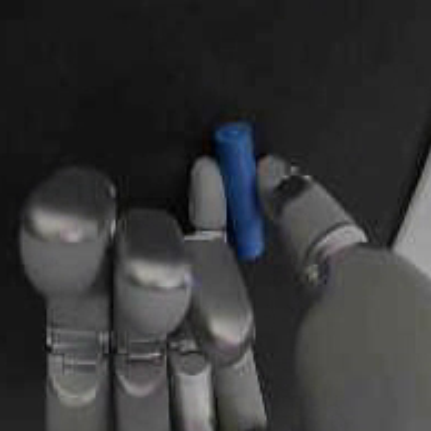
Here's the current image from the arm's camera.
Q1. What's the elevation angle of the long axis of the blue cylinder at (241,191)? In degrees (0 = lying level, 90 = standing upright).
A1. 4°.

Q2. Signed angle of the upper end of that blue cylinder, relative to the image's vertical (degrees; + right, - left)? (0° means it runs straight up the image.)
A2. -9

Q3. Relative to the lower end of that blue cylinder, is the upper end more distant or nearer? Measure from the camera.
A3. Nearer.

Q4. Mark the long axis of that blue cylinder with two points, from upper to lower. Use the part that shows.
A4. (231,122) and (252,259)

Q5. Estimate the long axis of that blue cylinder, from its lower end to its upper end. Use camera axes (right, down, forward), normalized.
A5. x=-0.22, y=-0.83, z=-0.52

